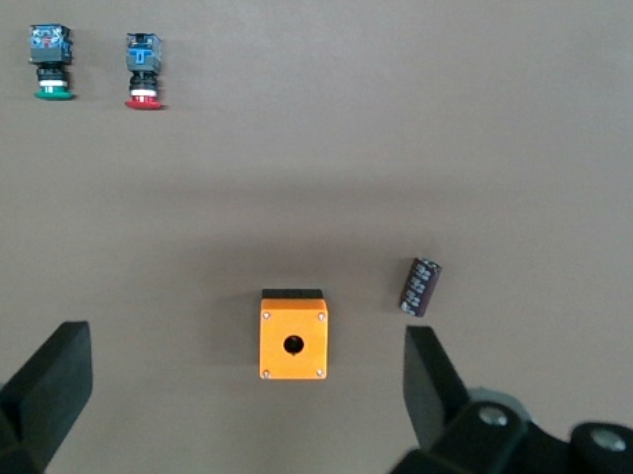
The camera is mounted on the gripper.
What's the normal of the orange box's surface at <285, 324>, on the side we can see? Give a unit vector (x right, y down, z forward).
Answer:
(0.08, 0.23, -0.97)
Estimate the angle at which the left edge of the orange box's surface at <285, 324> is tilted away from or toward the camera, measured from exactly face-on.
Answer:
Toward by 1 deg
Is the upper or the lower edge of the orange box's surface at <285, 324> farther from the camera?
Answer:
Lower
